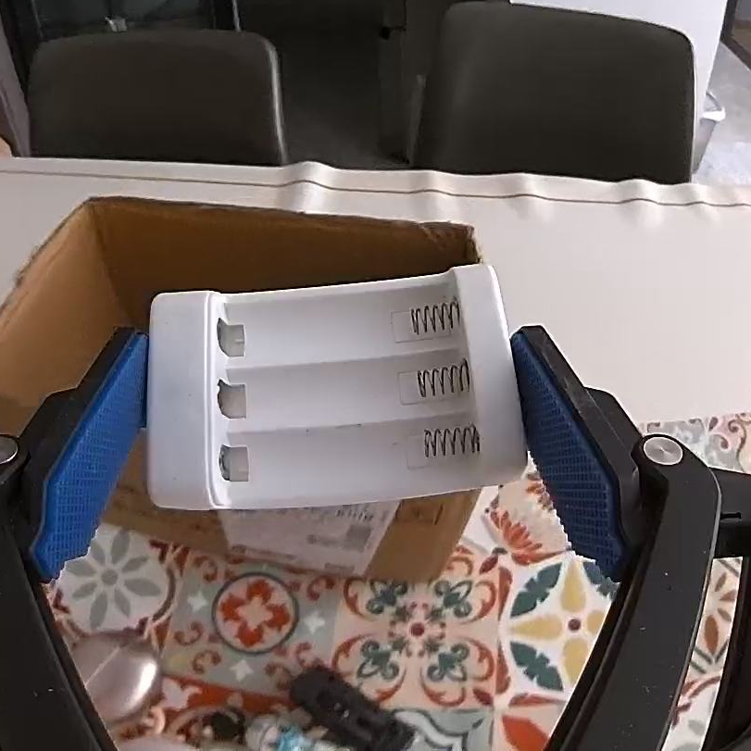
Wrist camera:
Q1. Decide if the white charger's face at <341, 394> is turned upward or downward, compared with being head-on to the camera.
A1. up

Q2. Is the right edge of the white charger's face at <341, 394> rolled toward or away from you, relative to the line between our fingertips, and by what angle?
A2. toward by 5 deg

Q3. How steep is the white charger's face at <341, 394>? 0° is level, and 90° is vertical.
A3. 22 deg

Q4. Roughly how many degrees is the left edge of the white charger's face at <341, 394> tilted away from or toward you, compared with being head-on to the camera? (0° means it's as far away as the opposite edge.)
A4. away by 4 deg

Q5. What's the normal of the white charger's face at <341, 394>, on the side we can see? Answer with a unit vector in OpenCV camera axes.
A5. (-0.01, -0.22, -0.97)

